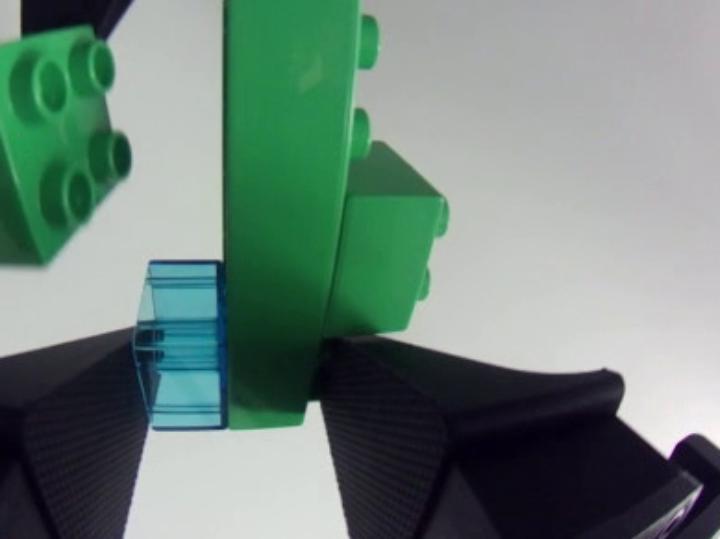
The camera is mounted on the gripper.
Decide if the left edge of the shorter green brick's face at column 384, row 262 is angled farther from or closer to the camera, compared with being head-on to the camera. closer
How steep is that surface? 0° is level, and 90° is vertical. 68°
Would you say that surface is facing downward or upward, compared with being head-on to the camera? down
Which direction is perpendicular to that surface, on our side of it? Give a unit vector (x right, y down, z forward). x=0.25, y=0.56, z=-0.79
